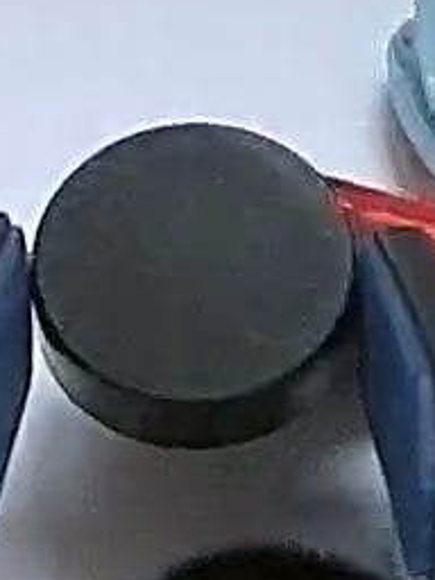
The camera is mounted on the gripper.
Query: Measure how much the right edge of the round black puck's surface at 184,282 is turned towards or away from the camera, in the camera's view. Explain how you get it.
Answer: Normal (right, down, forward): (-0.01, -0.48, -0.88)
Result: towards by 2°
